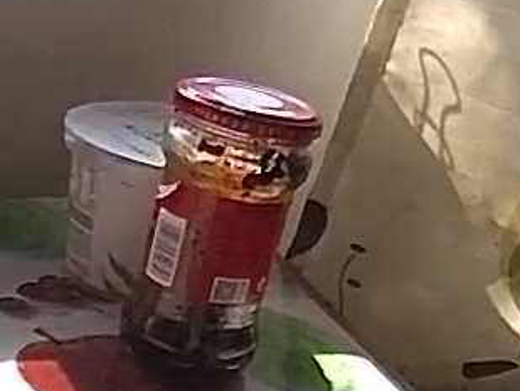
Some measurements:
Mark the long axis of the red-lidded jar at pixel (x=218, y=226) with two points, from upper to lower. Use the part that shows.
(x=255, y=83) and (x=183, y=370)
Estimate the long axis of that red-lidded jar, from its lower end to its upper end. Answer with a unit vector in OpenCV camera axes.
x=0.24, y=-0.93, z=-0.29
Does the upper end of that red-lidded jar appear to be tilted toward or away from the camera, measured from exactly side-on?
toward
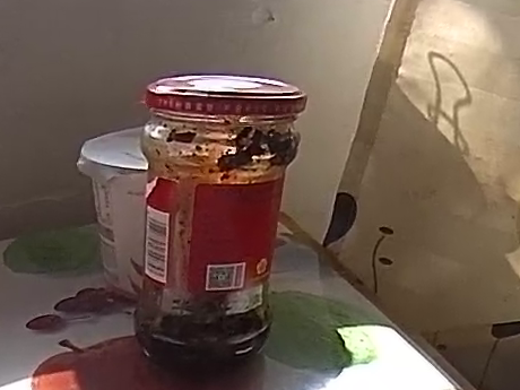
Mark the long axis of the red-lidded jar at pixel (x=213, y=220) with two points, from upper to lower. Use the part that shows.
(x=230, y=75) and (x=201, y=369)
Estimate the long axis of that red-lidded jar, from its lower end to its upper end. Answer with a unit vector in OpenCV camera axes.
x=0.10, y=-0.95, z=-0.28
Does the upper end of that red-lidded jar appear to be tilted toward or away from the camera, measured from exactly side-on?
toward
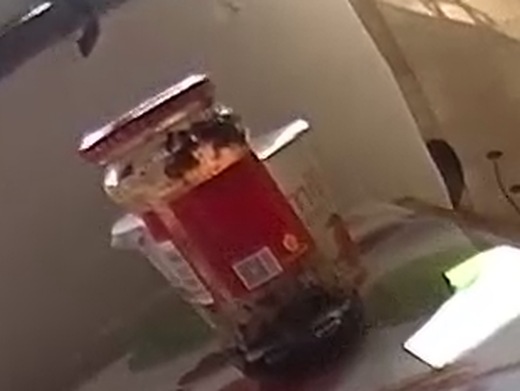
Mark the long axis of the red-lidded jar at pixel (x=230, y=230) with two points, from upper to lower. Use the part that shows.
(x=130, y=107) and (x=323, y=358)
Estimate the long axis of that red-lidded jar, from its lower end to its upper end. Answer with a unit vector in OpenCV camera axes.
x=-0.55, y=-0.82, z=-0.16
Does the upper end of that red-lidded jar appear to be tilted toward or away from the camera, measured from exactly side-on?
toward
